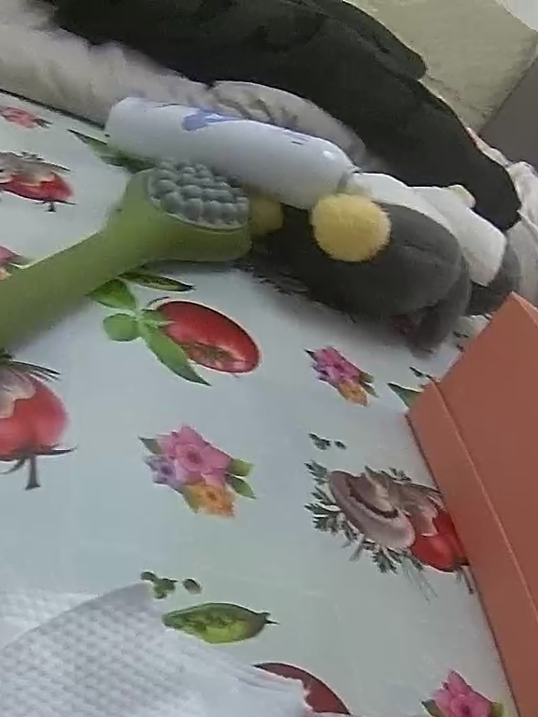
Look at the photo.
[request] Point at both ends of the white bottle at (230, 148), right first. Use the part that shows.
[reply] (350, 187) and (107, 117)
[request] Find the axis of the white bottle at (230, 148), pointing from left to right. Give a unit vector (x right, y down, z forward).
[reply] (0.84, 0.41, -0.36)
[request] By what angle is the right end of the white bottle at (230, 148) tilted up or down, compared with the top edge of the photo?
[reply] 16 degrees down
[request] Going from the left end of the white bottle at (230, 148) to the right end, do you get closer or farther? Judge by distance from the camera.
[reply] closer
